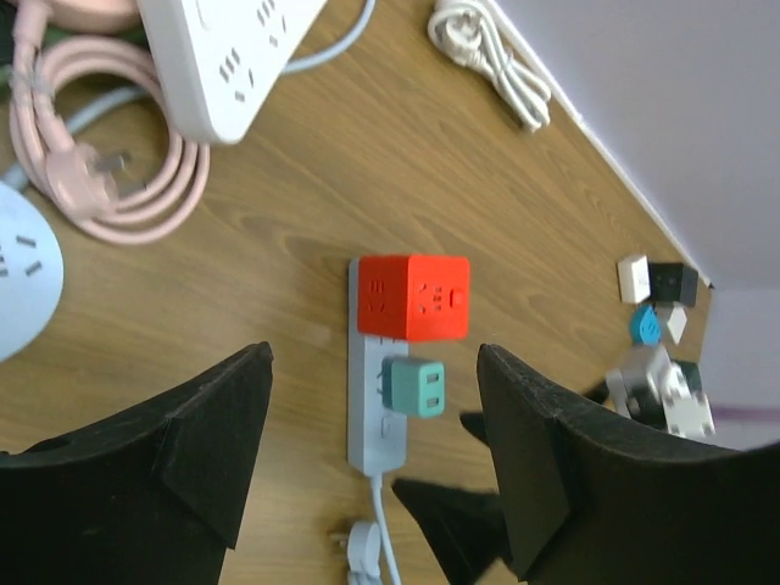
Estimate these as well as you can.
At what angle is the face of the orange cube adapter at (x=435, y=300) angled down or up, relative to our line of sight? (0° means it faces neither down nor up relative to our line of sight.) 4 degrees down
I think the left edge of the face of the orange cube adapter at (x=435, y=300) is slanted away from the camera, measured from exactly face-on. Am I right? Nope
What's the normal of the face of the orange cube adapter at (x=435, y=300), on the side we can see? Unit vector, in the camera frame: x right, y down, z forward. [0.60, 0.03, -0.80]
